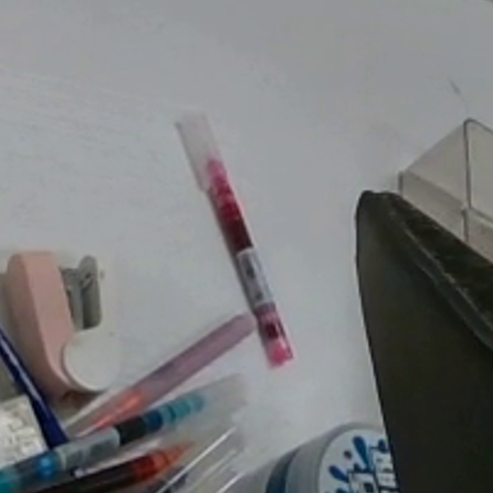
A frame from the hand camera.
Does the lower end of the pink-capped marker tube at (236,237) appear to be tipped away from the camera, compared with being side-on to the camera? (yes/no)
No.
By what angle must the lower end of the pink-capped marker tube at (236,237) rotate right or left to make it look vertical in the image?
Turn it left by 21°.
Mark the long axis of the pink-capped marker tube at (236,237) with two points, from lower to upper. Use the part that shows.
(285,363) and (189,115)
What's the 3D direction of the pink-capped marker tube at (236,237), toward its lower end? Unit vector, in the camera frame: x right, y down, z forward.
(0.34, 0.87, -0.35)
